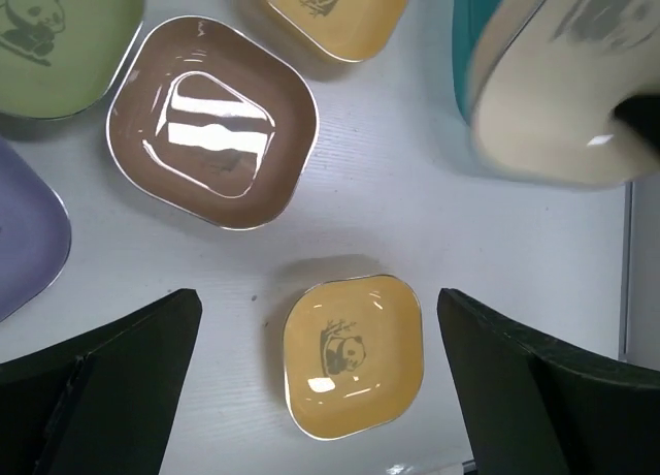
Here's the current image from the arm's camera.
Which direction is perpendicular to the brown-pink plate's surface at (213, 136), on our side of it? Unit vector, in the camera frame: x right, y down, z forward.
[0.42, 0.01, -0.91]
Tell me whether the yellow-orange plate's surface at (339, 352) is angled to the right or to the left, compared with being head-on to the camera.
Right.
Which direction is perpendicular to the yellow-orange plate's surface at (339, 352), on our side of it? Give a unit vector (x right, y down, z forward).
[0.42, 0.01, -0.91]
